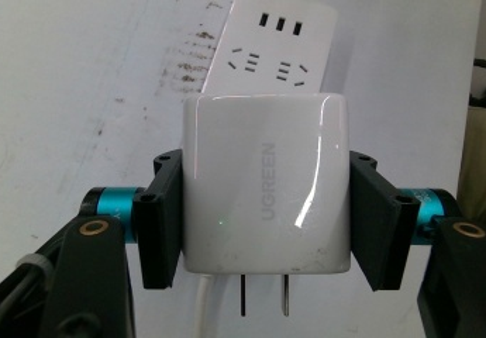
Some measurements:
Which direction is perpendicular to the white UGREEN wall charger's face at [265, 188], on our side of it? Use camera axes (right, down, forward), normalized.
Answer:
(-0.04, -0.01, -1.00)
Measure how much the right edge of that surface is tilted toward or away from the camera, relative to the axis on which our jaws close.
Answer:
toward by 4°
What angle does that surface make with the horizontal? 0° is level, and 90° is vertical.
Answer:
13°
